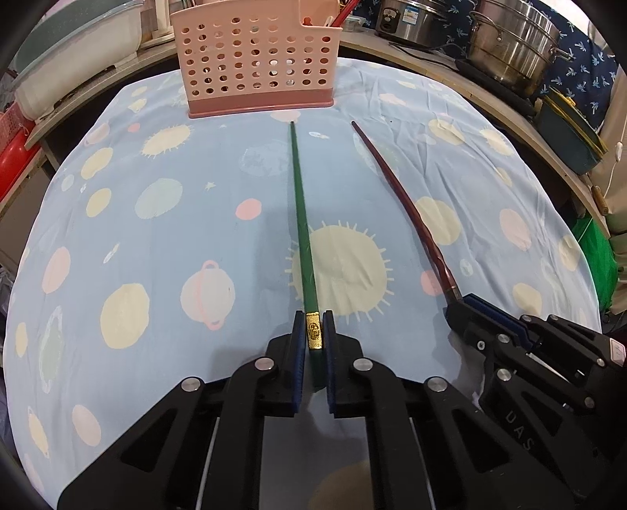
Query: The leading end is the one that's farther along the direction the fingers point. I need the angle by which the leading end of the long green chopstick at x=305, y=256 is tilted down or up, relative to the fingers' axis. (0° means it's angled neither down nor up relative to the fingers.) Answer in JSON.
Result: {"direction": "up", "degrees": 44}
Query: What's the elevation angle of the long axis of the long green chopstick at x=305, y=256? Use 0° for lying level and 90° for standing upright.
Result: 2°
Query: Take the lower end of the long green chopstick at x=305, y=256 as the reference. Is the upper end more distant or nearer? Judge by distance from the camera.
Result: more distant
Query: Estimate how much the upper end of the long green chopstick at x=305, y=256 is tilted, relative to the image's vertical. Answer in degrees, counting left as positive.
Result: 6
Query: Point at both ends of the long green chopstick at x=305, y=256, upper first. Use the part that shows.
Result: x=292, y=121 and x=321, y=390
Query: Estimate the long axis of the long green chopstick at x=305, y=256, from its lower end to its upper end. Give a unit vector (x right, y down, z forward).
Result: [-0.11, -0.85, 0.51]
